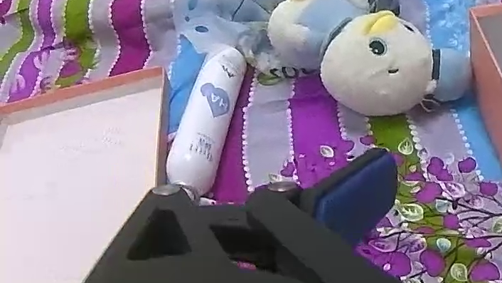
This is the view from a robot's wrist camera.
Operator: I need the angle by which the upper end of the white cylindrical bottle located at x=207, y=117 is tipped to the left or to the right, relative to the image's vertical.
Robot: 18° right
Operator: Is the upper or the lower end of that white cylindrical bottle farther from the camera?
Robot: Upper
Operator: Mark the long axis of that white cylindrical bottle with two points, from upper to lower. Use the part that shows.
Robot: x=232, y=47 and x=186, y=188
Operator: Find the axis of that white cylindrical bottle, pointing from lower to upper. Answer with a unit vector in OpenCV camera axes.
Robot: [0.20, -0.74, 0.64]
